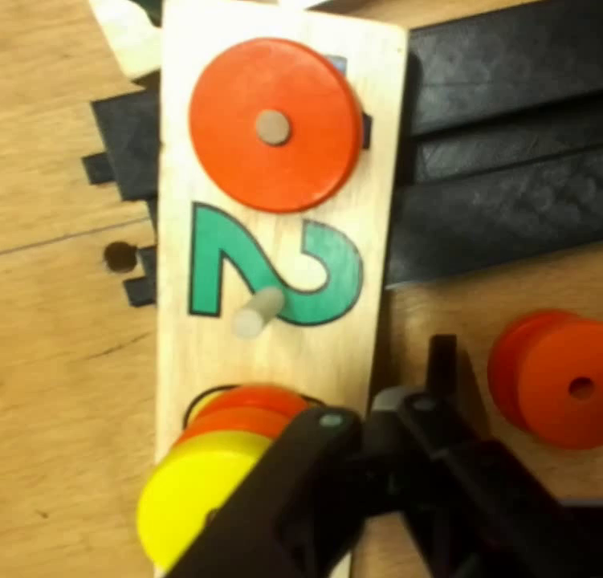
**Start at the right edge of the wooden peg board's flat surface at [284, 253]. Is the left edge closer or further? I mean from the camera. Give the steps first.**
Normal (right, down, forward): [-0.14, 0.22, -0.97]
Result: Further.

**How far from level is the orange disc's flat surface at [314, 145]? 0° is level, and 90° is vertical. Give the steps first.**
Normal (right, down, forward): [-0.14, 0.21, -0.97]
Up: [-0.20, 0.16, -0.97]
Result: 5 deg.

